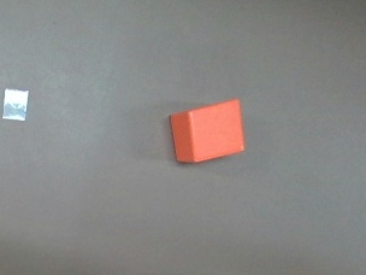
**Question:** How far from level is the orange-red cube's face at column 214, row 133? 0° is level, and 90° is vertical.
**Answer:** 1°

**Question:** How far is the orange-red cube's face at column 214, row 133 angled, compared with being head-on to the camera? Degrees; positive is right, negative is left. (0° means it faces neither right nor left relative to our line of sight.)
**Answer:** 24

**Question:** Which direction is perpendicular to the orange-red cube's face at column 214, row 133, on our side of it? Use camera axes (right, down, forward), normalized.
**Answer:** x=0.36, y=-0.02, z=-0.93

